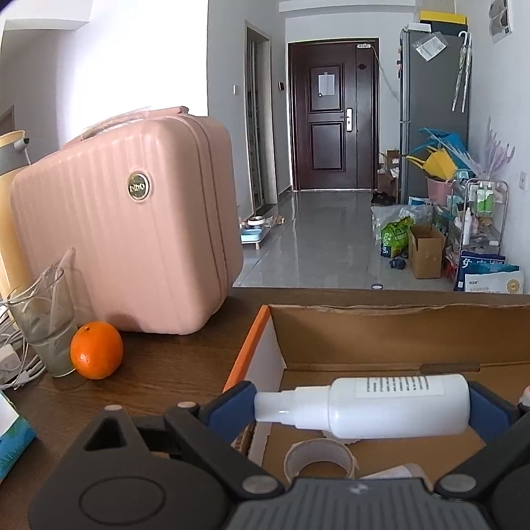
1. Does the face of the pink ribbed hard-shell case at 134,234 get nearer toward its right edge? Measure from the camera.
Yes.
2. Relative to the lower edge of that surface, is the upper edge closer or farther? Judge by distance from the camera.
Closer.
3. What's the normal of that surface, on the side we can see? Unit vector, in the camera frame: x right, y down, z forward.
x=-0.22, y=0.43, z=-0.87
